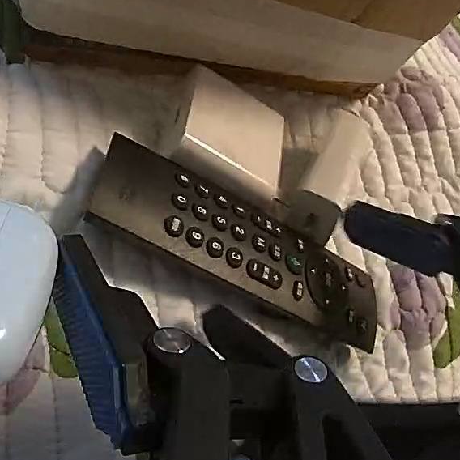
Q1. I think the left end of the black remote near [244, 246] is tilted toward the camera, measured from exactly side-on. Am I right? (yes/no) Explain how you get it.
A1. Ends: left [98, 163]; right [383, 330]
Axis, right to left (right, down, forward): [-0.79, -0.45, -0.41]
Result: Yes

